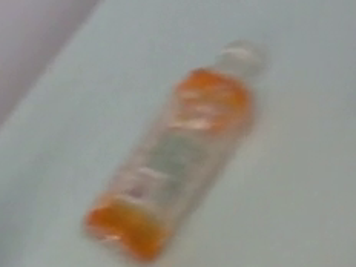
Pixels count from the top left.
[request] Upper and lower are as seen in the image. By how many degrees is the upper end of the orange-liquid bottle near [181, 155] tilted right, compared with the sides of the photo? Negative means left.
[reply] 34
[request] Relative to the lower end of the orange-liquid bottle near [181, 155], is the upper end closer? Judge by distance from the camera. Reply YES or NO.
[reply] NO
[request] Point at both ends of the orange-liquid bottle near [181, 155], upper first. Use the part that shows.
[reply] [254, 46] and [116, 252]
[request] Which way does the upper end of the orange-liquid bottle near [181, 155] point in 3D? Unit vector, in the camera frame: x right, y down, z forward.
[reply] x=0.49, y=-0.79, z=0.37
